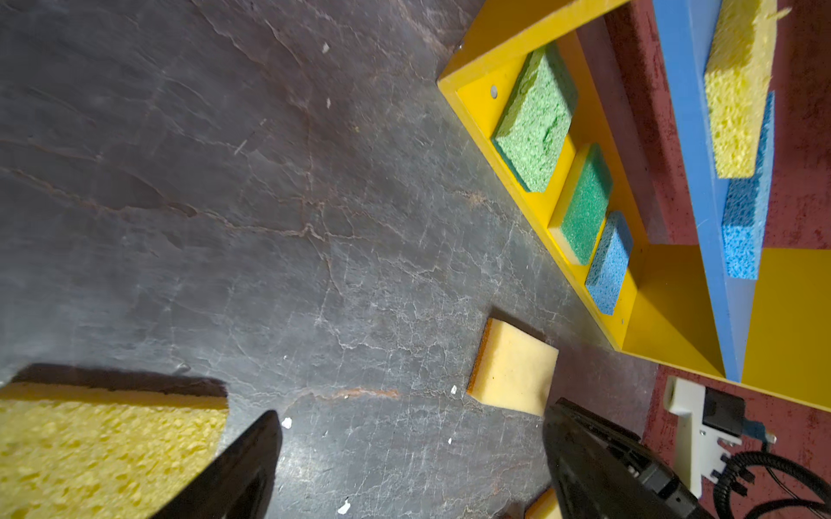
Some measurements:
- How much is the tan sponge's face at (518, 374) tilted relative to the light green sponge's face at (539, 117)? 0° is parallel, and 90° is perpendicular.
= 1 deg
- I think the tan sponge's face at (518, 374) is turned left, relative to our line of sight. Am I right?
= No
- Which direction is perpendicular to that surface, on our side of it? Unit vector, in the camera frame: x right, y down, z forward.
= x=0.60, y=0.06, z=-0.80
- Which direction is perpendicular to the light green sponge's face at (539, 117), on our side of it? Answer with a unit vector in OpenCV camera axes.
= x=0.60, y=0.07, z=-0.79
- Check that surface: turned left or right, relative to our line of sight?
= Right
